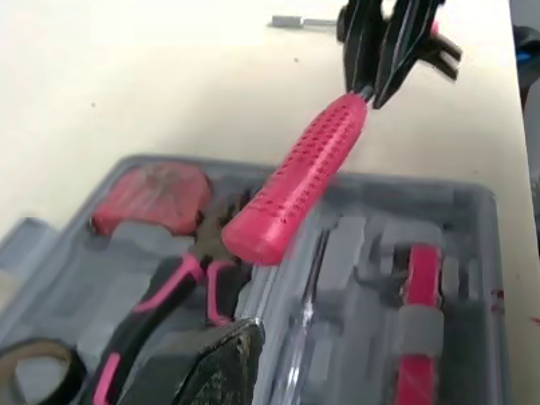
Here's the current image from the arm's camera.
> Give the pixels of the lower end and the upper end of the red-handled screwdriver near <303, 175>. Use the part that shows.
<242, 260> and <365, 88>
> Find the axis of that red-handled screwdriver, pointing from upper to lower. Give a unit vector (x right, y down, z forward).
(-0.49, 0.67, -0.57)
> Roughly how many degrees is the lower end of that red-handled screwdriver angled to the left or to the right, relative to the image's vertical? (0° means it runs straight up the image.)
35° to the left
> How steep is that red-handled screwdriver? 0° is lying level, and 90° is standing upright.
9°
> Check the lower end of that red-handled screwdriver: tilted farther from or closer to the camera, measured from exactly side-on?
Closer to the camera
